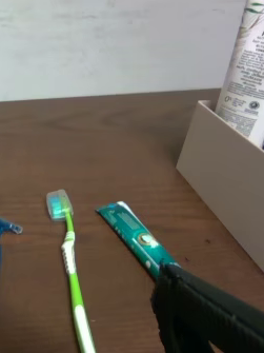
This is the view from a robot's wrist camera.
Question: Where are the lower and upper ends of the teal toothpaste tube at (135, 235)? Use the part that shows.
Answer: (167, 273) and (106, 201)

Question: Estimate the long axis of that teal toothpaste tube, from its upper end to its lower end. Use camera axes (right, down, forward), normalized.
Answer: (0.50, 0.50, -0.71)

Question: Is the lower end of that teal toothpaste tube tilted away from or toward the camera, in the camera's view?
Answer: Toward

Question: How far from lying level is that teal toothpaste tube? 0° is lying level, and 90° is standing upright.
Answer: 5°

